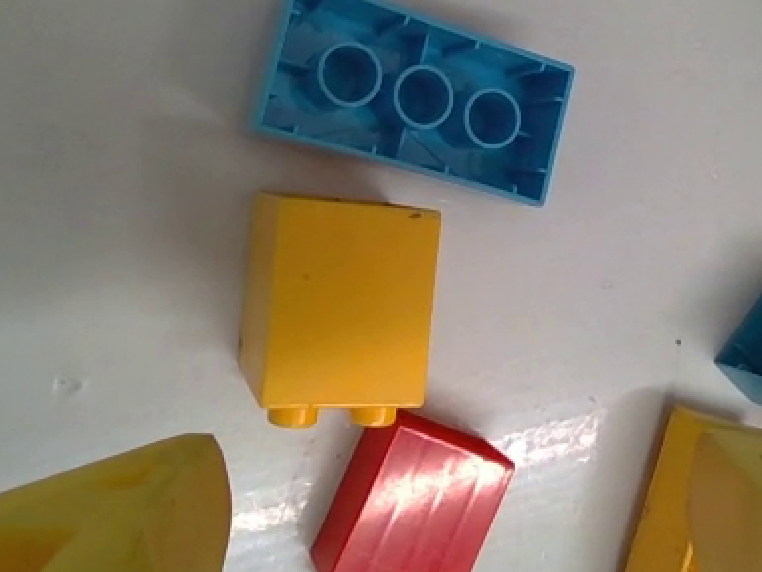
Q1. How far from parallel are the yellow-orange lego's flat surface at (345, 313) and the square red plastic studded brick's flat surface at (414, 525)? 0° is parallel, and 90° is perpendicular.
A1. 0°

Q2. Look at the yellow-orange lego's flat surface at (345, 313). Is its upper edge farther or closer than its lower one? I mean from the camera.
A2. closer

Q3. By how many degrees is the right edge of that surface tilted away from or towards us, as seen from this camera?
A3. away by 14°

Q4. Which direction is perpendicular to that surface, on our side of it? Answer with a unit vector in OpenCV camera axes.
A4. x=0.28, y=0.16, z=-0.95

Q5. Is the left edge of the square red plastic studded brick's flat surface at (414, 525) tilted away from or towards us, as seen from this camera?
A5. towards

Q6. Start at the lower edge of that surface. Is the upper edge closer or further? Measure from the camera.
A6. closer

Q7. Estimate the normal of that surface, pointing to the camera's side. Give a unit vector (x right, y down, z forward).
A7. x=0.29, y=0.15, z=-0.95

